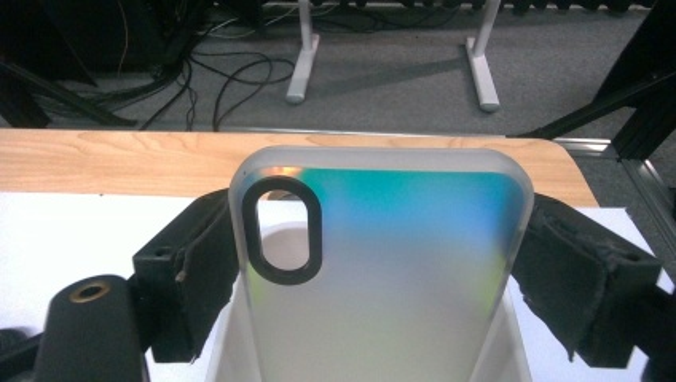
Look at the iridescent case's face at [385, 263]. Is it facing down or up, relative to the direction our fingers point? down
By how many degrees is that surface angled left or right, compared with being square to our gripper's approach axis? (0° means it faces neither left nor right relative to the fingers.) 0 degrees
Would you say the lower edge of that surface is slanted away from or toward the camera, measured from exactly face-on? away from the camera
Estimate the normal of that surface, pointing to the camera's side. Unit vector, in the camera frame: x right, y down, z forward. (0.00, 0.44, -0.90)
